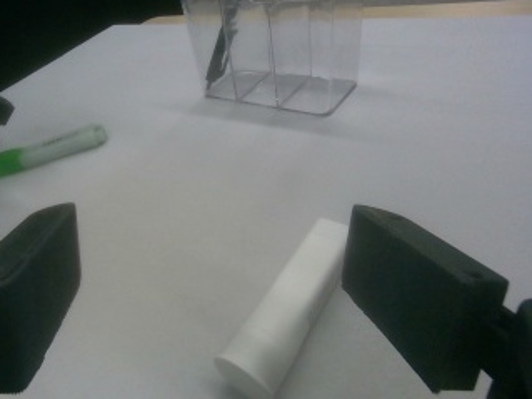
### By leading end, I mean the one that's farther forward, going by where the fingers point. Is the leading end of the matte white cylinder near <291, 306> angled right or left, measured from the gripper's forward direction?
right

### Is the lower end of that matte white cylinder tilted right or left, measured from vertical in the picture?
left

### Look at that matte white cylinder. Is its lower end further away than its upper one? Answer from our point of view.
no

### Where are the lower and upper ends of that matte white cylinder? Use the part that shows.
<240, 391> and <340, 223>

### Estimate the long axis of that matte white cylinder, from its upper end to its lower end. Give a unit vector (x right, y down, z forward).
x=-0.47, y=0.61, z=-0.64

